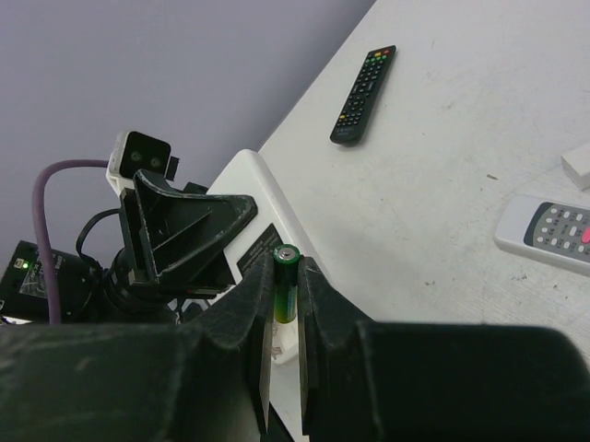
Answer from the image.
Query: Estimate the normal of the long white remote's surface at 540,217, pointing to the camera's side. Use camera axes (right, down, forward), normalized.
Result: (-0.61, -0.46, -0.64)
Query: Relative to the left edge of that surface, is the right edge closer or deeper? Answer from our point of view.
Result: Closer
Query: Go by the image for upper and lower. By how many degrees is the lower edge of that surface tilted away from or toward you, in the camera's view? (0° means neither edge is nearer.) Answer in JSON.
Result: {"direction": "toward", "degrees": 28}
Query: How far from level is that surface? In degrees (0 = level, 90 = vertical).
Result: 3°
